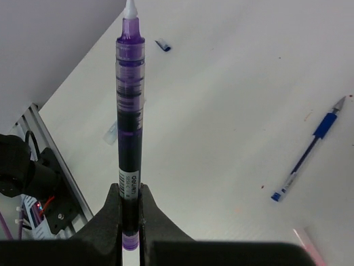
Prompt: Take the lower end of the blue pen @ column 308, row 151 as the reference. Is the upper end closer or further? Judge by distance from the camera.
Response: further

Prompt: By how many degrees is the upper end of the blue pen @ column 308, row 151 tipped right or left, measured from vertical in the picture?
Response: 33 deg right

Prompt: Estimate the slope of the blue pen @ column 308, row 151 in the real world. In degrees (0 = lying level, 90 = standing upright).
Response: 2 deg

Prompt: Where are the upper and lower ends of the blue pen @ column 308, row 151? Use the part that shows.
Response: column 344, row 96 and column 276, row 201

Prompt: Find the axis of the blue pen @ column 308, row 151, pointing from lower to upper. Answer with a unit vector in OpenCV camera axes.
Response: [0.53, -0.84, 0.13]

